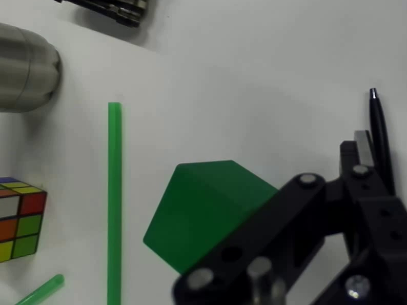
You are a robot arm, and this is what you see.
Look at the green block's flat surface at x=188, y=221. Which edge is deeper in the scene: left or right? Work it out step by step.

Normal (right, down, forward): [-0.64, 0.00, -0.77]
Result: Left

